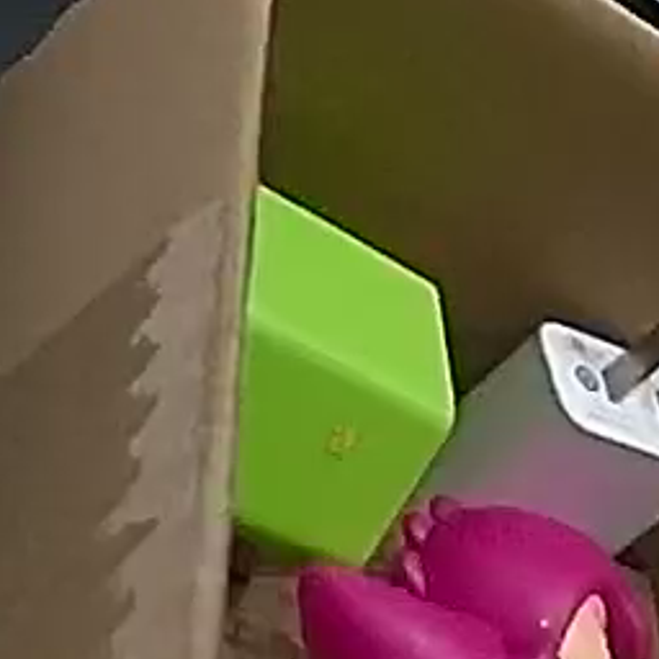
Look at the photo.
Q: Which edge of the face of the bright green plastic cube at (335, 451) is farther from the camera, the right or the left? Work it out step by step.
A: Normal (right, down, forward): x=0.38, y=0.36, z=-0.85
Result: the right edge
